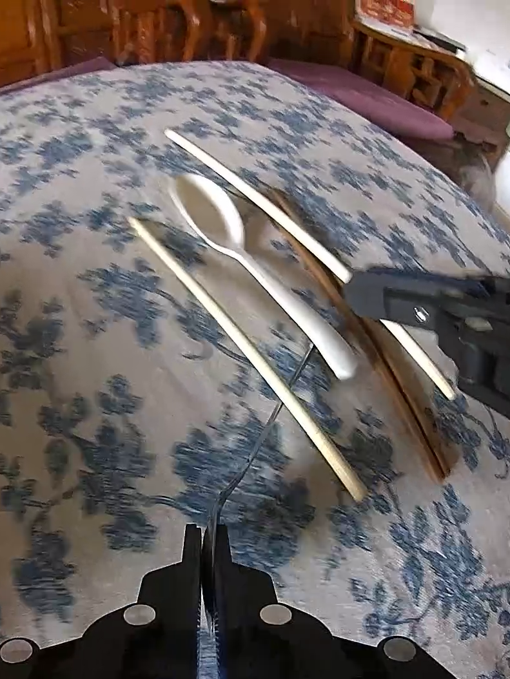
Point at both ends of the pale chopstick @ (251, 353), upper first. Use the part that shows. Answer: (129, 218) and (364, 498)
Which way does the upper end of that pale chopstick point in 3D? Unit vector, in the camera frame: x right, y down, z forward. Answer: x=-0.59, y=-0.69, z=0.43
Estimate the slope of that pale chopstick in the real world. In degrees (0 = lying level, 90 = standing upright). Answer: 1 deg.
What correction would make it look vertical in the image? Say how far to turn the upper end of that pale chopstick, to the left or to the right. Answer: Turn it right by 40 deg.
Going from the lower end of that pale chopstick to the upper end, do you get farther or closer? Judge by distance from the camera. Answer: Farther.
